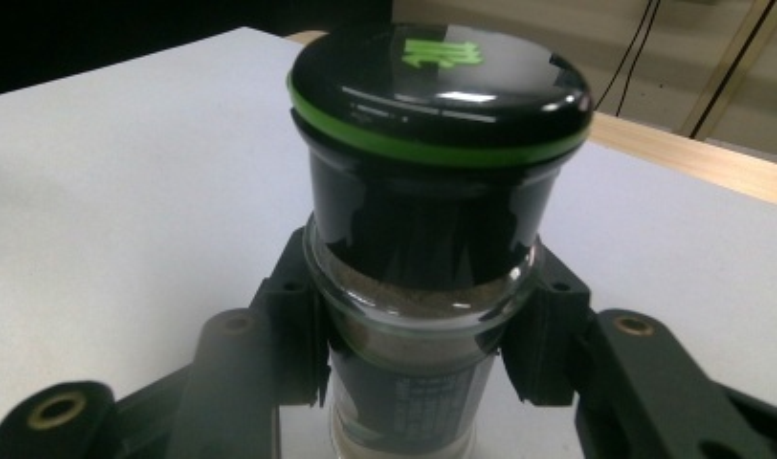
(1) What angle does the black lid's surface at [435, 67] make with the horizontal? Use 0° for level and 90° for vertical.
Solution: 2°
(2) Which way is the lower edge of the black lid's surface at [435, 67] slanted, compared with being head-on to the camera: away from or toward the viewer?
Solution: toward the viewer
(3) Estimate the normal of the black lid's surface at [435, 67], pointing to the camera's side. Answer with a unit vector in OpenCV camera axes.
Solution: (0.02, -0.77, -0.64)
